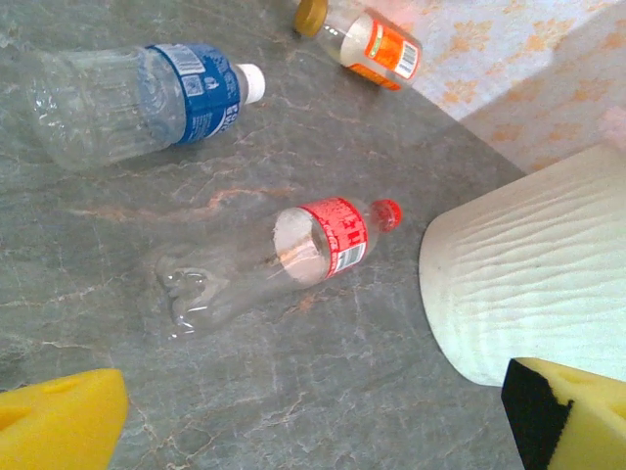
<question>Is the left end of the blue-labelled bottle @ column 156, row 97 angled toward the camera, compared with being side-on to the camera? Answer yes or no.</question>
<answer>Yes</answer>
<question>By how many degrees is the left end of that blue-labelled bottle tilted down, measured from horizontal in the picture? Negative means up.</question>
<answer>9</answer>
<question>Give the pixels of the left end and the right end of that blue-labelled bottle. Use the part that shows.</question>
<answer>column 30, row 117 and column 264, row 81</answer>
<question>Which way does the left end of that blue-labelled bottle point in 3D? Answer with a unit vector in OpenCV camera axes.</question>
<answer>x=-0.63, y=0.38, z=-0.68</answer>
